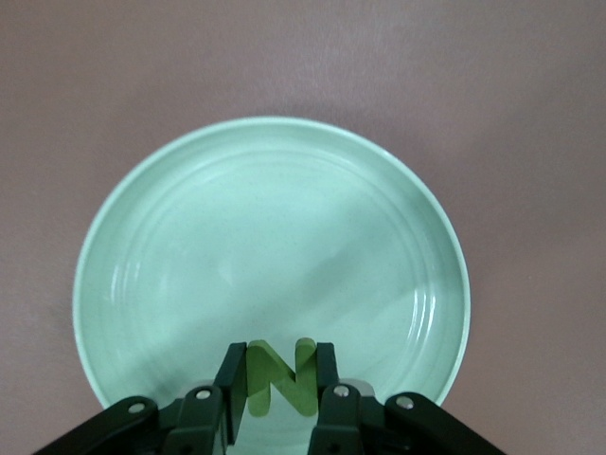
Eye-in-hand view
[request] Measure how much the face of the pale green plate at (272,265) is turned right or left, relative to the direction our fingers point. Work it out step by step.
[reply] Normal (right, down, forward): (0.02, 0.16, -0.99)
Fingers: (0.00, -0.11, 0.99)
Result: 1° right
